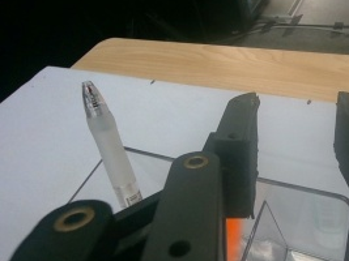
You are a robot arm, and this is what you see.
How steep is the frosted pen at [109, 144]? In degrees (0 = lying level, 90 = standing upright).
62 degrees
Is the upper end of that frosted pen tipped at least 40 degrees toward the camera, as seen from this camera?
no
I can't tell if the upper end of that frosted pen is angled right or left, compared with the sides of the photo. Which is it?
left
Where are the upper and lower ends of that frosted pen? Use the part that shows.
[87, 81] and [131, 205]
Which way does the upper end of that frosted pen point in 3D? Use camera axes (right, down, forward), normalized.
[-0.23, -0.91, -0.34]
